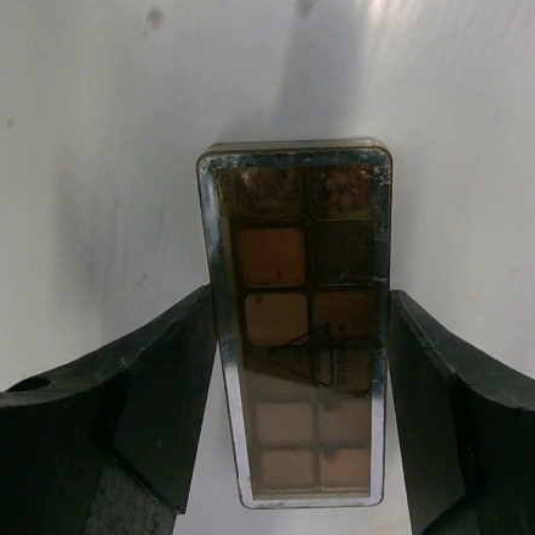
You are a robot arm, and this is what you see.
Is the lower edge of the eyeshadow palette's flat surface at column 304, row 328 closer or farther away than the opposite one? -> Farther away.
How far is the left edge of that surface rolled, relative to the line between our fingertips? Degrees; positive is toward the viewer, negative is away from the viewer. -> 1
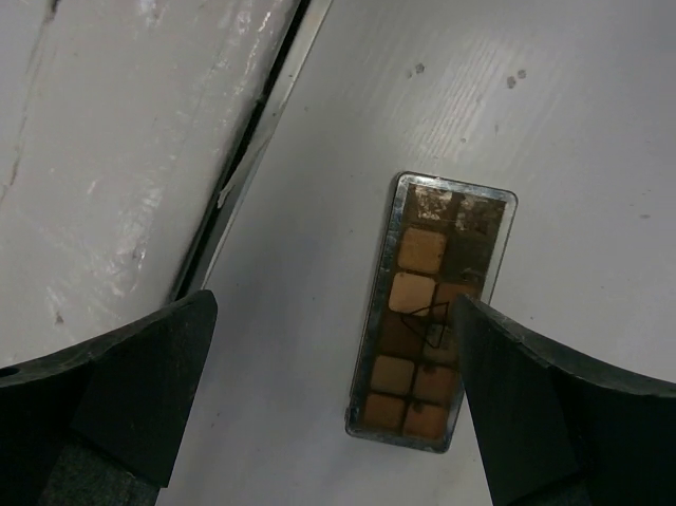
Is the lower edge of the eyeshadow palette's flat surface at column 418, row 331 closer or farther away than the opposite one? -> Farther away.
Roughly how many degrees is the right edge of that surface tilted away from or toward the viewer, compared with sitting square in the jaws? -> 3 deg toward.
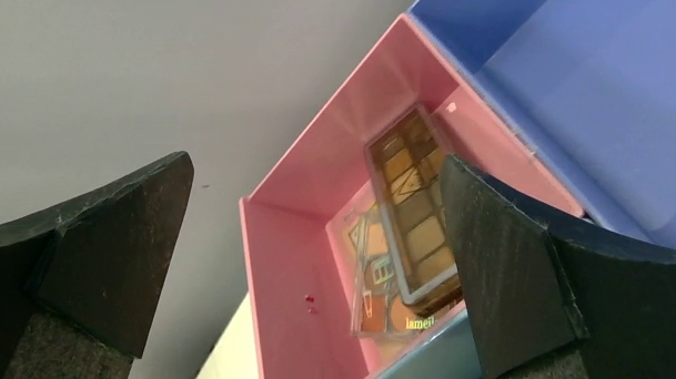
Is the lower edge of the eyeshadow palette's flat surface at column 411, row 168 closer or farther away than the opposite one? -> Closer.
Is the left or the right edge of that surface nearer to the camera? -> Right.
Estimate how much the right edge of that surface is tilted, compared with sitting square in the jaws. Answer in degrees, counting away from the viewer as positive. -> -44
